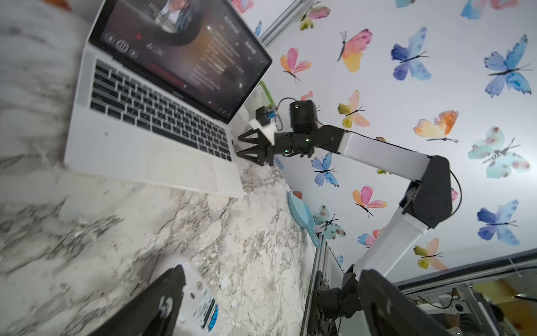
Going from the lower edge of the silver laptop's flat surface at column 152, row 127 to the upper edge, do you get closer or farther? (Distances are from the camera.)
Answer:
farther
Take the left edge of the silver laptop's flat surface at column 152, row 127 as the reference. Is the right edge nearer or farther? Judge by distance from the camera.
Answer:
farther
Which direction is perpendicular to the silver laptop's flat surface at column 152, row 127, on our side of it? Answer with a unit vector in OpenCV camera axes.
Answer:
(0.80, -0.44, -0.40)
